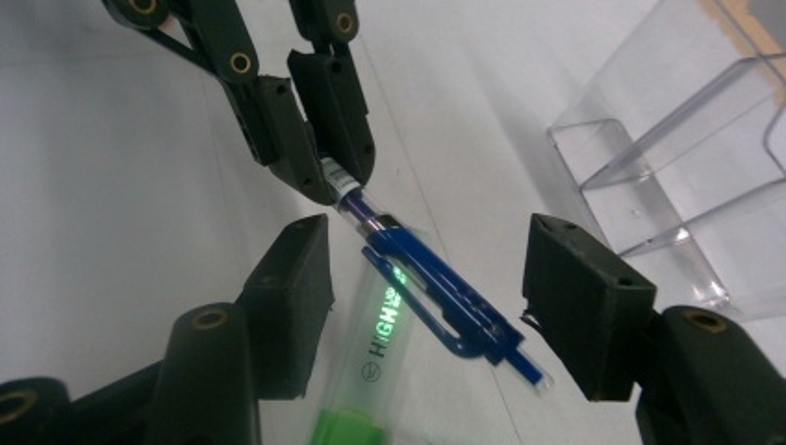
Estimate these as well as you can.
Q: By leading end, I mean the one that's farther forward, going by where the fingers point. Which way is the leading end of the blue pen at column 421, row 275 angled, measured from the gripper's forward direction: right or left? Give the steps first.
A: Ends: upper column 315, row 168; lower column 540, row 394
Axis, lower to upper (right, down, forward): [-0.66, -0.64, 0.39]
Fingers: [-0.01, -0.31, 0.95]
Result: Left.
